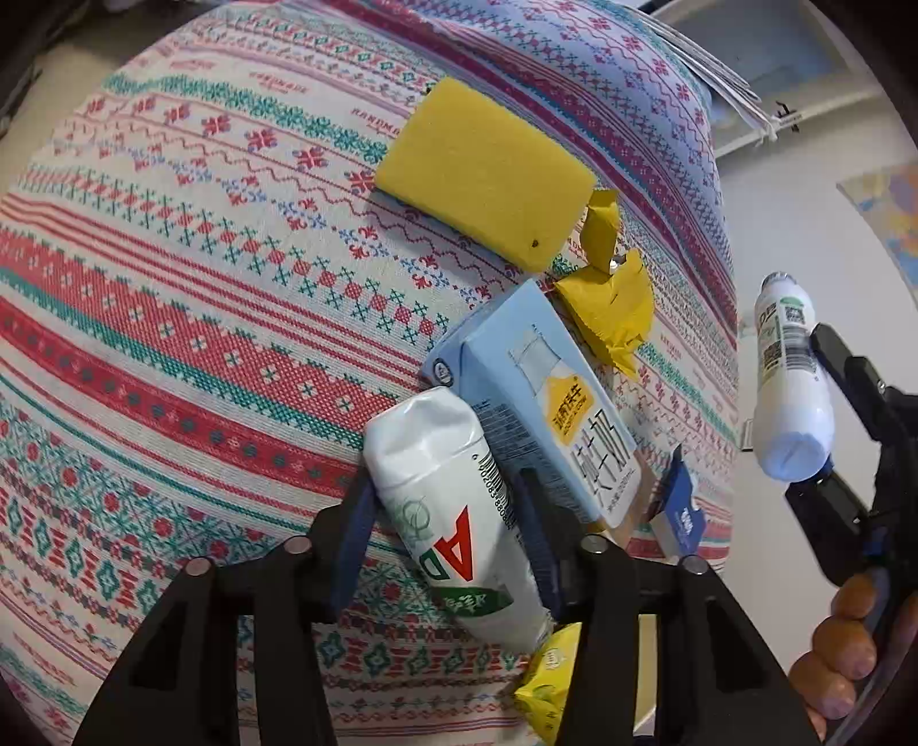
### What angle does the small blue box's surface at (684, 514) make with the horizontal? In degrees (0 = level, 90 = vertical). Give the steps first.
Normal (right, down, forward): (0.49, -0.25, -0.83)
Up: (0.52, -0.19, -0.83)
Result: 4°

